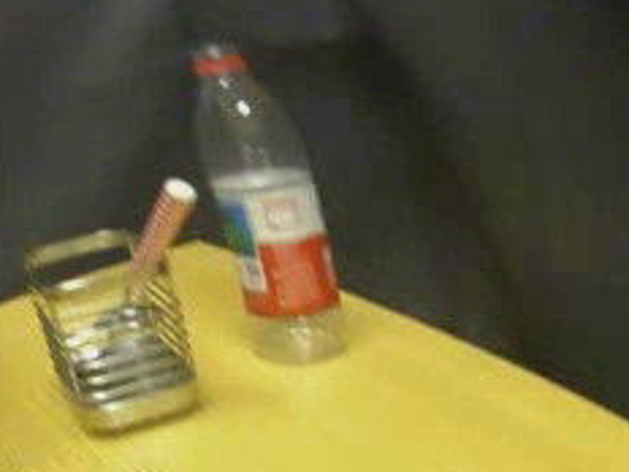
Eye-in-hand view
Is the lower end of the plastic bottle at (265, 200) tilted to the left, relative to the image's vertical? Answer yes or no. no
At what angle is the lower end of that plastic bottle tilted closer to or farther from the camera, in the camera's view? farther from the camera by 2°
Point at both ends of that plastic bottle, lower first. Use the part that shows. (306, 362) and (208, 43)
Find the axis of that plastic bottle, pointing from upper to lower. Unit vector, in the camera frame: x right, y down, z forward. (0.18, 0.98, 0.08)
